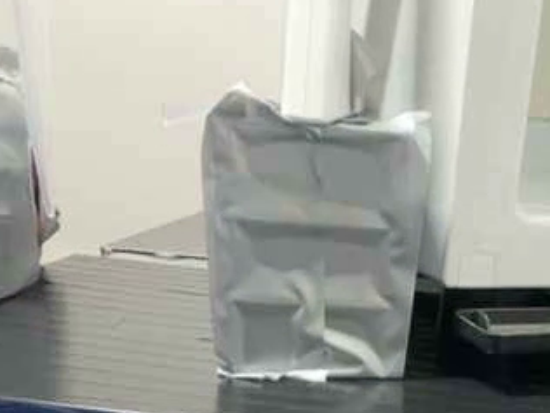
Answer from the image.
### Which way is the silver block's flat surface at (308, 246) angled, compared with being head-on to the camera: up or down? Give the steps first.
Normal (right, down, forward): [-0.05, 0.13, -0.99]
Result: Down.

